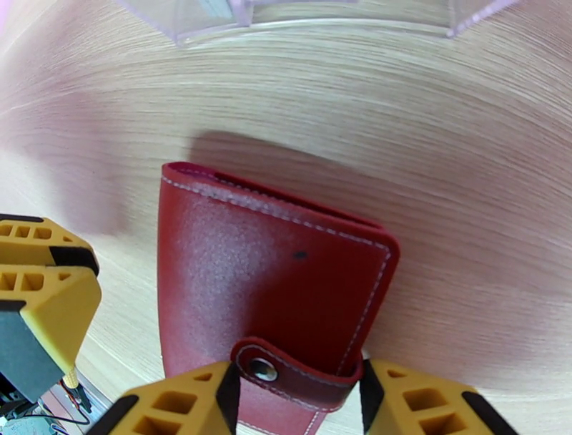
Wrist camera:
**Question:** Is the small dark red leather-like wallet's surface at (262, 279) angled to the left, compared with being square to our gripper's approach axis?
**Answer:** Yes.

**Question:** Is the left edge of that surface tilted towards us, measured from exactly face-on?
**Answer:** No.

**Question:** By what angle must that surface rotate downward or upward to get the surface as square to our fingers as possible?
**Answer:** Turn it downward by 12°.

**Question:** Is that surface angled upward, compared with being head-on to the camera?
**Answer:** No.

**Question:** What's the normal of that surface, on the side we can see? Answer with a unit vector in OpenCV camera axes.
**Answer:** x=-0.33, y=0.23, z=-0.92

